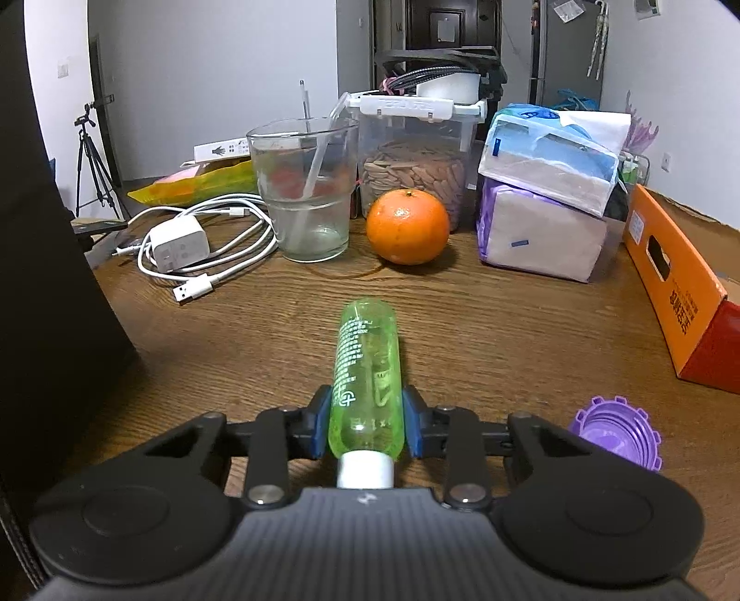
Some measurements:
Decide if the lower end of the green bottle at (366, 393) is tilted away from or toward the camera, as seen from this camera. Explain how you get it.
Ends: lower (362, 488); upper (370, 298)
Axis, upper to lower (right, down, forward): [-0.03, 0.65, -0.76]
Result: toward

